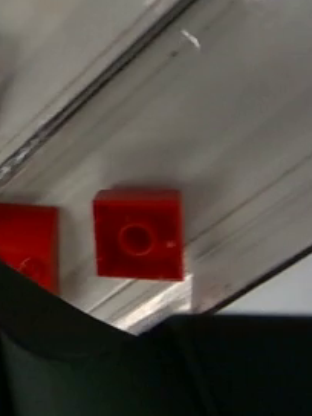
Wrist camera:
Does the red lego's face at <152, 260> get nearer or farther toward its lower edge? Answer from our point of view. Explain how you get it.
Normal (right, down, forward): x=-0.08, y=0.27, z=-0.96
Result: farther
